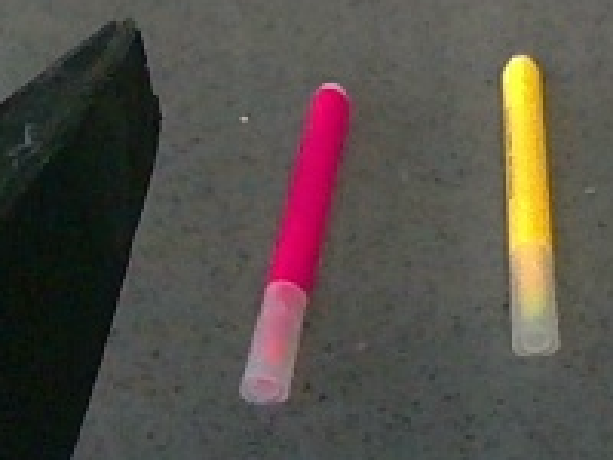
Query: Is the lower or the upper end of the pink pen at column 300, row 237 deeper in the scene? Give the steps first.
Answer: Ends: upper column 336, row 83; lower column 261, row 404
Axis, lower to upper (right, down, forward): (0.16, -0.77, 0.62)
Result: Upper
